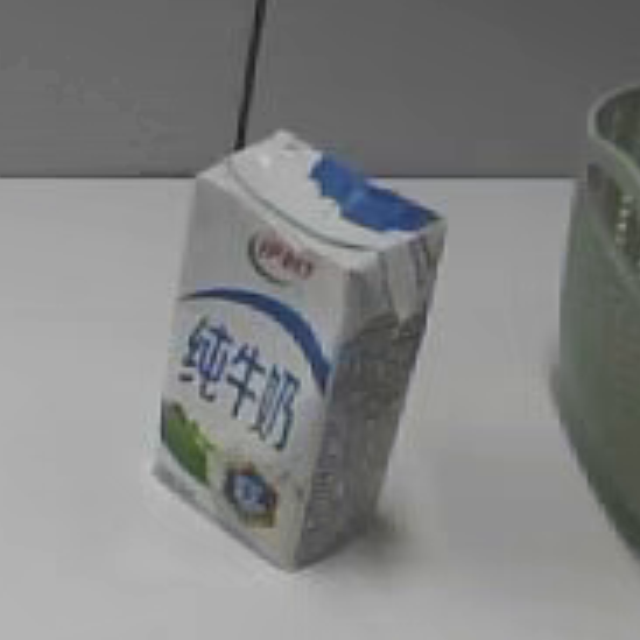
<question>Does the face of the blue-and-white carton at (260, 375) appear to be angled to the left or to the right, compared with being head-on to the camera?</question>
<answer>To the left.</answer>
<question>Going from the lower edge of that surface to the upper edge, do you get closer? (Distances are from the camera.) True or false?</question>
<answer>True.</answer>
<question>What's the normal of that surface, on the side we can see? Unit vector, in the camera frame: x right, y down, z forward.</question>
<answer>[-0.70, 0.23, -0.67]</answer>
